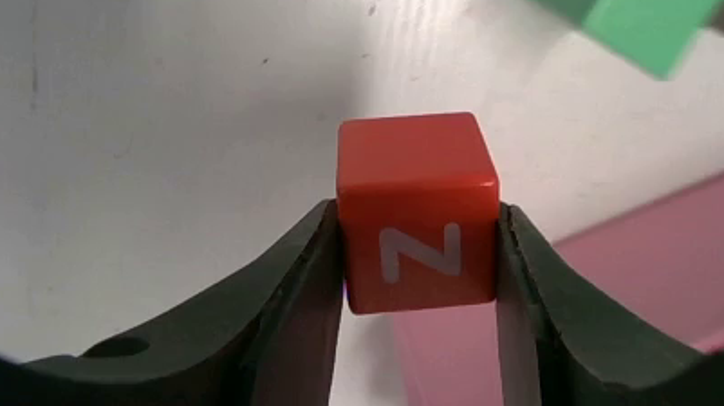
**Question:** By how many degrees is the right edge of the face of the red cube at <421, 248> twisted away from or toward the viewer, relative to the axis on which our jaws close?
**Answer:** 6° away

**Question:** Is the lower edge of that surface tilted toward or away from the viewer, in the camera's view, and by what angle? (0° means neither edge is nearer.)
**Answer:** 33° away

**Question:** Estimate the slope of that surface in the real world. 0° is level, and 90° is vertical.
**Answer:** 8°

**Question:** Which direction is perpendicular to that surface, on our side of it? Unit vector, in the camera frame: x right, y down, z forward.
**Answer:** [-0.02, 0.50, -0.87]

